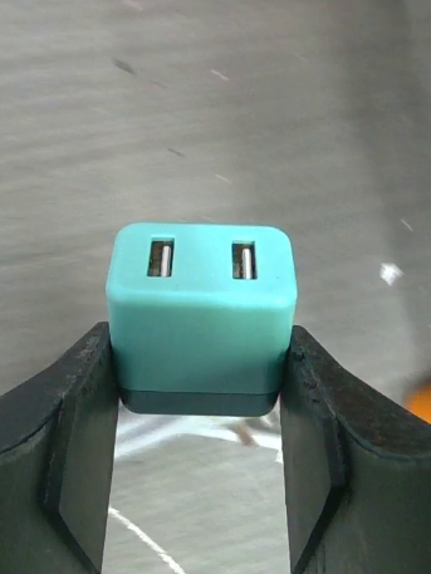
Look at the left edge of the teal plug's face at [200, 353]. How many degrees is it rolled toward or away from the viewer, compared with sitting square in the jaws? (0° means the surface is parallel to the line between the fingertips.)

away from the viewer by 1 degree

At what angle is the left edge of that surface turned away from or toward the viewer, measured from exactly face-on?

away from the viewer by 2 degrees

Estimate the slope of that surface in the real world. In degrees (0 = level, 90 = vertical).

43 degrees

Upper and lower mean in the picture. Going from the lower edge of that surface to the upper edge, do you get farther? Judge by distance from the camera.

no

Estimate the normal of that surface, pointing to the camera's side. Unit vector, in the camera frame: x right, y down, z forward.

x=-0.01, y=0.60, z=-0.80

